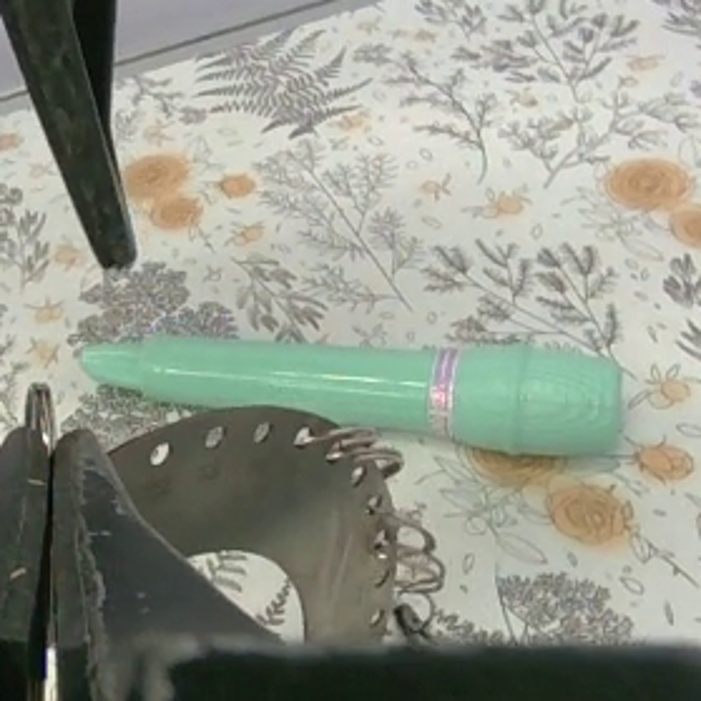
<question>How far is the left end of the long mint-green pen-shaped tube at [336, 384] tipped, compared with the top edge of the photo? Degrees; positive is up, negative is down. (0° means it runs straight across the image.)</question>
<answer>6</answer>
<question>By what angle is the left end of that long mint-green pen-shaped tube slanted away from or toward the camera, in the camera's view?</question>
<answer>18° away</answer>
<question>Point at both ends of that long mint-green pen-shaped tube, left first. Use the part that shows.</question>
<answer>[81, 358] and [622, 412]</answer>
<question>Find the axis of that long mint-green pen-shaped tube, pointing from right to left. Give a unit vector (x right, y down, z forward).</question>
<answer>[-0.96, -0.08, 0.28]</answer>
